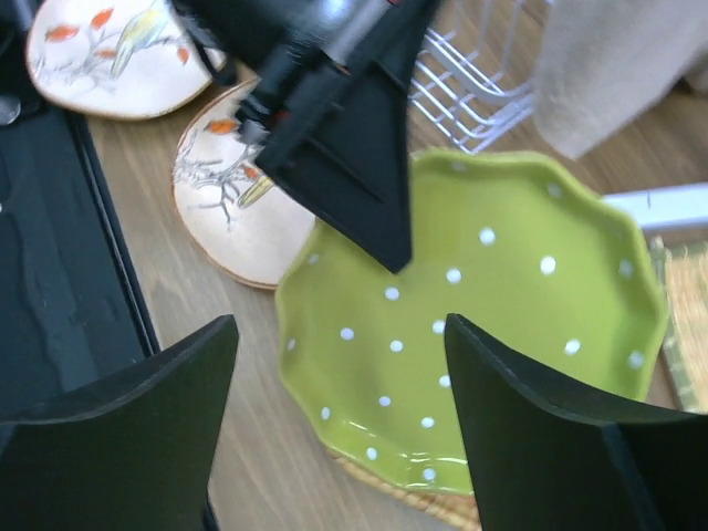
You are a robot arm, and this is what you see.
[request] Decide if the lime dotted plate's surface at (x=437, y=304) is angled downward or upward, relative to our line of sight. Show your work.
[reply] Normal (right, down, forward): (-0.07, 0.27, -0.96)
Result: down
